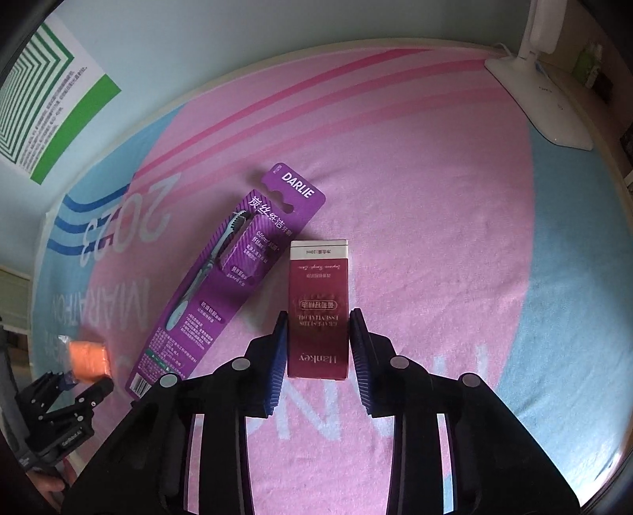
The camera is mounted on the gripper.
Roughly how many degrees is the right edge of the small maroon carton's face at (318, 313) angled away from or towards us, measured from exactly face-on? 7 deg towards us
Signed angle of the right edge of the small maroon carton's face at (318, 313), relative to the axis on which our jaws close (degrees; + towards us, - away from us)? 7
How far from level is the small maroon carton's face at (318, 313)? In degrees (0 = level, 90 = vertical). 6 deg
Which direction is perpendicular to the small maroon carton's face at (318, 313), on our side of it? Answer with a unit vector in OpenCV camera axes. [-0.13, -0.22, -0.97]
